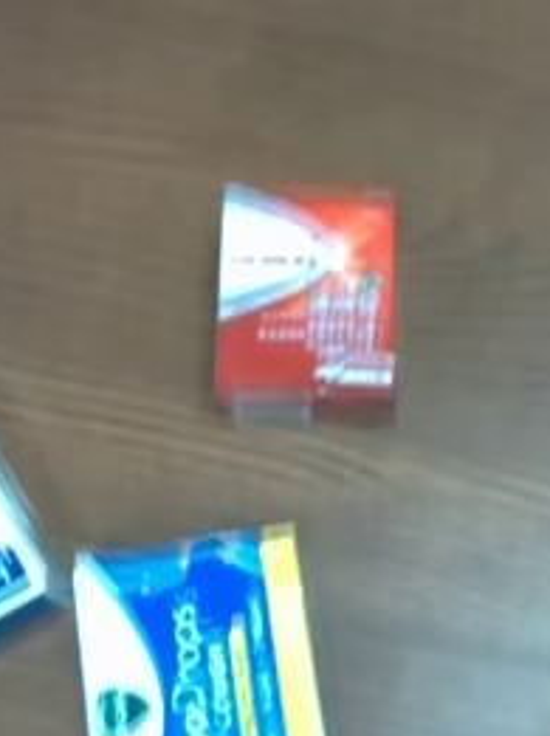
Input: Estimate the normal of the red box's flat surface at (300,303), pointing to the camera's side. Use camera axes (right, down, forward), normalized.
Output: (-0.14, -0.40, -0.91)
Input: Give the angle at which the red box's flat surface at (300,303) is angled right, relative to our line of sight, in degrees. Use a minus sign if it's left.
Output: -7
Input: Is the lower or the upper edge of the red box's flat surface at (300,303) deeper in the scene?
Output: Upper.
